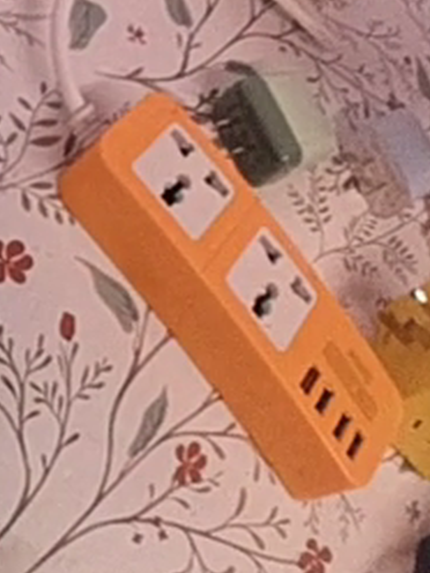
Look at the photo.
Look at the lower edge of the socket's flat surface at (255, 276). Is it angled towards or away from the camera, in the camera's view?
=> towards
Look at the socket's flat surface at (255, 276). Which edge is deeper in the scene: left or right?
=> right
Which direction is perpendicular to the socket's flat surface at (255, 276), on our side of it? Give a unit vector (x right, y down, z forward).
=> [0.61, -0.33, -0.72]
